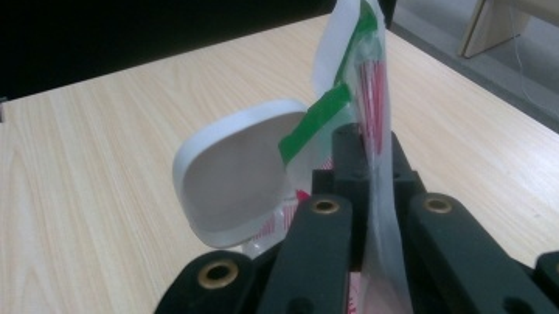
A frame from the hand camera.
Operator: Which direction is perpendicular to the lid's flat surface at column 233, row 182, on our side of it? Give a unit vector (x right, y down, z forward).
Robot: [0.54, 0.61, -0.58]
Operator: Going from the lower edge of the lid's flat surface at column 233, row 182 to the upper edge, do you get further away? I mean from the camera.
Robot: No.
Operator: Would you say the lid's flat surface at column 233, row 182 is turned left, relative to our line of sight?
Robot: No.
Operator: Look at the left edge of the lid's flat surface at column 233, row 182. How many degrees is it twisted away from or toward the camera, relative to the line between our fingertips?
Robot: Toward the camera by 38 degrees.
